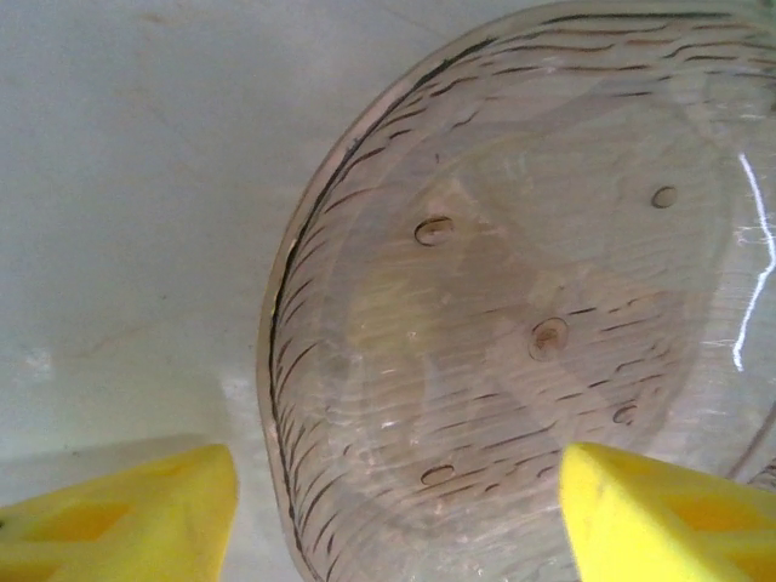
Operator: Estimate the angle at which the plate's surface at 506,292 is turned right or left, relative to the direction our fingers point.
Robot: right by 21 degrees
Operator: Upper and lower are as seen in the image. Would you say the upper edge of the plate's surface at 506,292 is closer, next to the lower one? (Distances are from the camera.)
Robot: yes
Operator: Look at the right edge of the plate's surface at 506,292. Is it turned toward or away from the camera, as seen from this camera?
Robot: away
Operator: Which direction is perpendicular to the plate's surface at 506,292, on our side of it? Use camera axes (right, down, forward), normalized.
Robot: [0.34, 0.36, -0.87]
